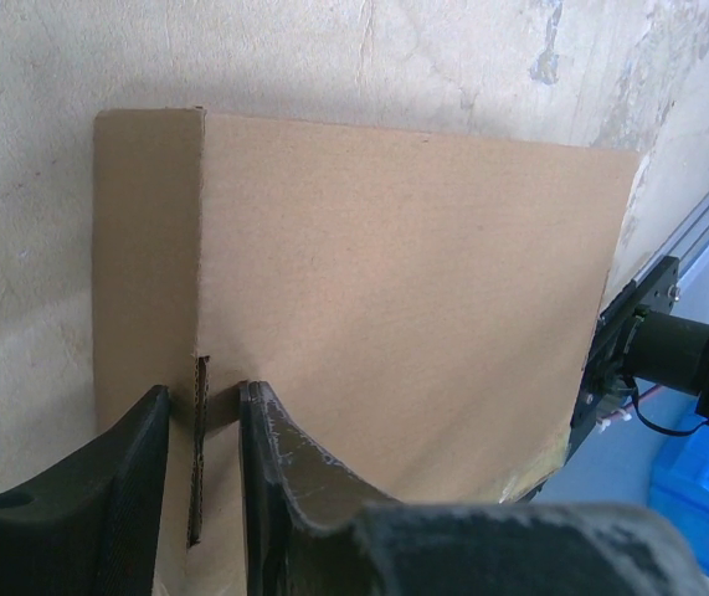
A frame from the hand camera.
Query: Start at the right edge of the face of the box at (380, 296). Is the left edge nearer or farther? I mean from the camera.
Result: nearer
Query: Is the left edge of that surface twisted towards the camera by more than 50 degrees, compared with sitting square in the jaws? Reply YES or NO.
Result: NO
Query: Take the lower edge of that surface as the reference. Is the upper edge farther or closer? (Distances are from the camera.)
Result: closer
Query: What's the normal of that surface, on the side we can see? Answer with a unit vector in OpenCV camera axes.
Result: [0.73, 0.27, -0.62]
